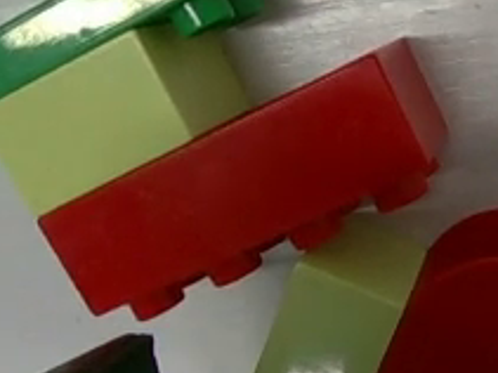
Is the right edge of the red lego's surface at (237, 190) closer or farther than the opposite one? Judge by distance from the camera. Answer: closer
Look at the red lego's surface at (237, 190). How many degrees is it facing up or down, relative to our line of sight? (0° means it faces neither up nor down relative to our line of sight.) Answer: down by 14°
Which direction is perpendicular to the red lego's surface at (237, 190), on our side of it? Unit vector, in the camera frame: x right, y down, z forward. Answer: [-0.29, 0.23, -0.93]
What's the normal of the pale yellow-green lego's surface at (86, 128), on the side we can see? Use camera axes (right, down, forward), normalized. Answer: [-0.29, 0.23, -0.93]
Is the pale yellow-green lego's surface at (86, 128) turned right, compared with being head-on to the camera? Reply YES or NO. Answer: NO
